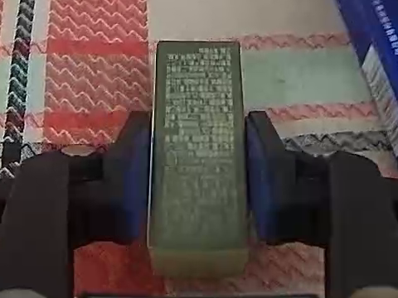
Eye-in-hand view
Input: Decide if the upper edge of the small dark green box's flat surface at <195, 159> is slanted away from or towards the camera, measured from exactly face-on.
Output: away
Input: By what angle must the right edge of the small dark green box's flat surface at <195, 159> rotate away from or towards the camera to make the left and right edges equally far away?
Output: turn it away from the camera by 1 degree
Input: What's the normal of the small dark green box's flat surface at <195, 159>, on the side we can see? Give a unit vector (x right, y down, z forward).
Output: (-0.01, -0.51, -0.86)
